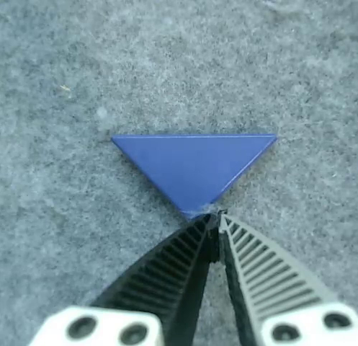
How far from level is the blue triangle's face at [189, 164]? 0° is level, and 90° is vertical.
1 degree
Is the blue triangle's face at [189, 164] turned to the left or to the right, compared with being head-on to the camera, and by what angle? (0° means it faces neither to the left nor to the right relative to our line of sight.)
to the left by 9 degrees
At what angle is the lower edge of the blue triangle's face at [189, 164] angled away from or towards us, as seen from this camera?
towards us by 3 degrees
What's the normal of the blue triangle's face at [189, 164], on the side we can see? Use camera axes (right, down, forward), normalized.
x=-0.18, y=-0.03, z=-0.98
